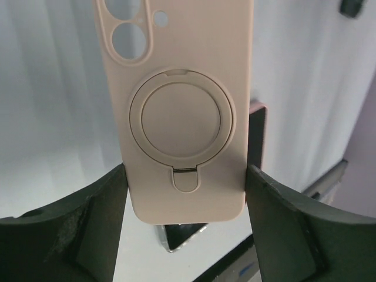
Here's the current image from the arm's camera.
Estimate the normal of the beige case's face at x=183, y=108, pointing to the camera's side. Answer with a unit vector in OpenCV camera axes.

x=0.06, y=0.39, z=-0.92

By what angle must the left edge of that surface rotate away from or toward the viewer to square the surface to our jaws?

Turn it 4 degrees away from the viewer

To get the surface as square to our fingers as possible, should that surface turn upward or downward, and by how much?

Turn it 27 degrees down

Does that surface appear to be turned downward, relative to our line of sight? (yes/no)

Yes

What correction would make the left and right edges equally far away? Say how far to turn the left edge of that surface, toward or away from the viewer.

Turn it 2 degrees away from the viewer

